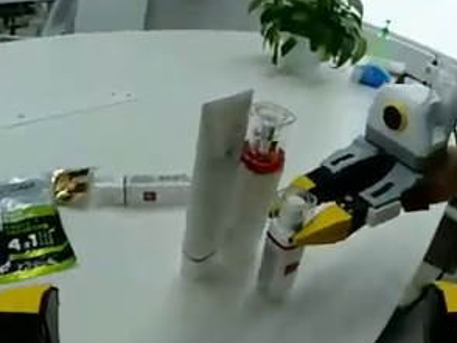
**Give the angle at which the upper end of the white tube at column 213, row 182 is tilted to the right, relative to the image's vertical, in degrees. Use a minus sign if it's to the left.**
10

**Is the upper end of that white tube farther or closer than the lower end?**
Closer

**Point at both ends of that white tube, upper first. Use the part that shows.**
column 230, row 86 and column 196, row 278

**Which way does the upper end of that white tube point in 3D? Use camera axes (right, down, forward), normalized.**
x=0.17, y=-0.82, z=-0.55

